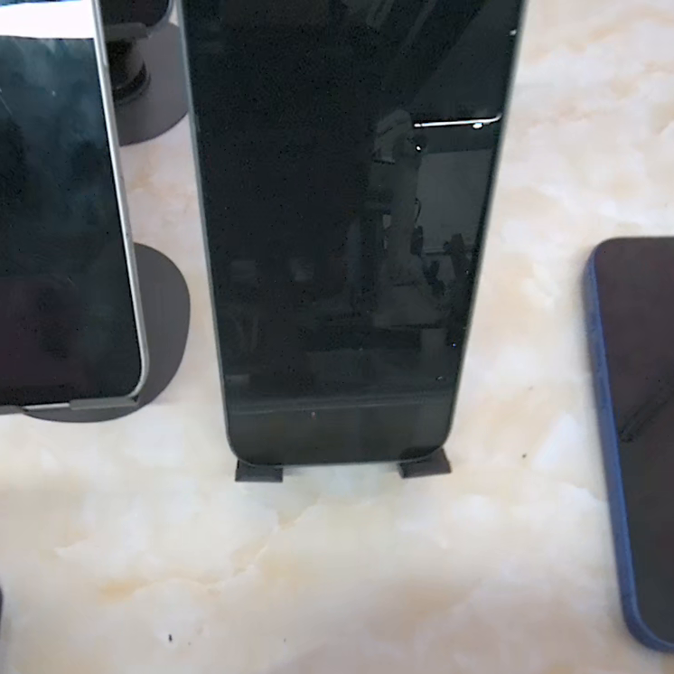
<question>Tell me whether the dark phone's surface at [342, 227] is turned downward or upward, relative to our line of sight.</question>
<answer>Downward.</answer>
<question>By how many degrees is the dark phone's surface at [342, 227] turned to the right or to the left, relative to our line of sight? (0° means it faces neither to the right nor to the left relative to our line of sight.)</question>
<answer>5° to the right.</answer>
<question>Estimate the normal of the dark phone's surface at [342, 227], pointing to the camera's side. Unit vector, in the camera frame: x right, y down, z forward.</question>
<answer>(0.08, 0.47, -0.88)</answer>
